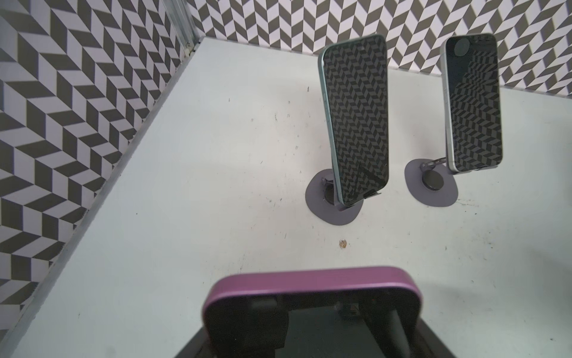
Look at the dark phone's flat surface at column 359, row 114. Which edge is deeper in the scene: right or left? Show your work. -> Normal (right, down, forward): [0.32, 0.33, -0.89]
Result: the right edge
